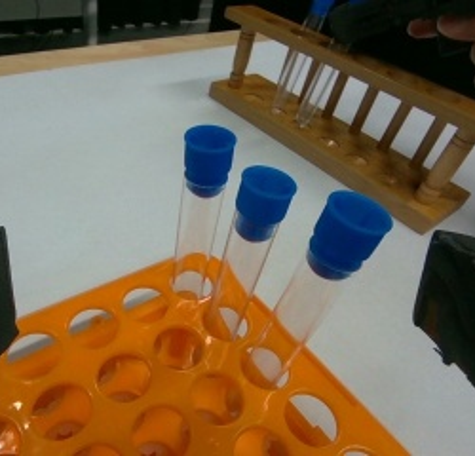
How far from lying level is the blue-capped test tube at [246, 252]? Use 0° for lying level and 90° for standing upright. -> 89 deg
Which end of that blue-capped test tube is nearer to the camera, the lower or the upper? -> The upper end
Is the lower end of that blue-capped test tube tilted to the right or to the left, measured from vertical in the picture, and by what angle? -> To the left by 19 deg
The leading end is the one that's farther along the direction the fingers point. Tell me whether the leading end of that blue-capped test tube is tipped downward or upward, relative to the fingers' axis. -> Downward
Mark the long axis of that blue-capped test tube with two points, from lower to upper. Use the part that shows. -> [217, 337] and [274, 168]
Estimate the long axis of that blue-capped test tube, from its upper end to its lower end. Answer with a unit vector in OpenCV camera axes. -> [-0.22, 0.73, 0.65]
